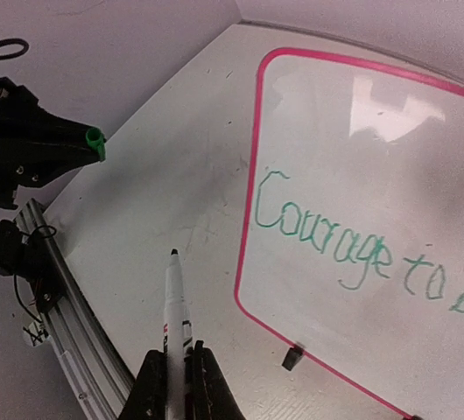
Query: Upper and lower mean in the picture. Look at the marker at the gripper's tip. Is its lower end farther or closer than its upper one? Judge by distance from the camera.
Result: Closer.
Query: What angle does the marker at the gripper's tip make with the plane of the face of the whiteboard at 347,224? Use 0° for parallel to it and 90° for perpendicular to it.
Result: 40°.
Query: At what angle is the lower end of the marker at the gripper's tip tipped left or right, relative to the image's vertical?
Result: 2° right.
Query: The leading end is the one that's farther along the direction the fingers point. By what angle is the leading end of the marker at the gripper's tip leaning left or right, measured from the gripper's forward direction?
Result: 1° left.
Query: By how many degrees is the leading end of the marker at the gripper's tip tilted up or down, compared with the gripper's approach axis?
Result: 3° up.
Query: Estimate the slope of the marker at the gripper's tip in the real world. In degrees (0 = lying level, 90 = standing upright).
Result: 25°.
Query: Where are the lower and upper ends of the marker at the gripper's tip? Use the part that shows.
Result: 180,419 and 174,249
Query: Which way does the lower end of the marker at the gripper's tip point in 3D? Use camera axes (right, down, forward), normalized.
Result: (0.18, 0.48, -0.86)
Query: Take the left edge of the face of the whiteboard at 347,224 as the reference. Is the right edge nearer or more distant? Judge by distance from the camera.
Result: Nearer.
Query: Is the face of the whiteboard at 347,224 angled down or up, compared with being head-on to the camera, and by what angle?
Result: 24° down.
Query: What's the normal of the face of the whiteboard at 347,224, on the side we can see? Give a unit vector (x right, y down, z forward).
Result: (-0.63, 0.35, -0.69)
